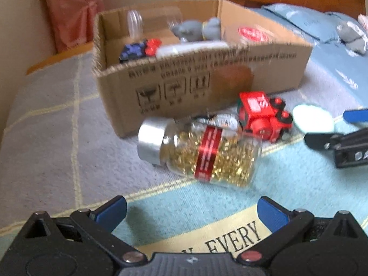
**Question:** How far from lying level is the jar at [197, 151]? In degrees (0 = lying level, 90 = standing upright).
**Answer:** 2 degrees.

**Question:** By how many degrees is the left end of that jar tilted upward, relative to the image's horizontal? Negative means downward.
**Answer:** 14

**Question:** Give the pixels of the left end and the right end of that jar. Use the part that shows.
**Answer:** [137, 135] and [256, 166]

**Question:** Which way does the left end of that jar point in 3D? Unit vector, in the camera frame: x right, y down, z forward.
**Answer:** (-0.96, -0.24, 0.14)

